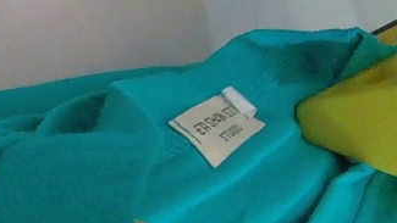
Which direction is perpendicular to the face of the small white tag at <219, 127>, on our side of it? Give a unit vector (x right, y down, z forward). [0.70, -0.41, -0.58]
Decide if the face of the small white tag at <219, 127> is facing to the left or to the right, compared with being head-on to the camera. Right.
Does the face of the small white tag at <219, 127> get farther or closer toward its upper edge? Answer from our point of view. Farther.
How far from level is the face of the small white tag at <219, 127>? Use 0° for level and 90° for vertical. 15°.
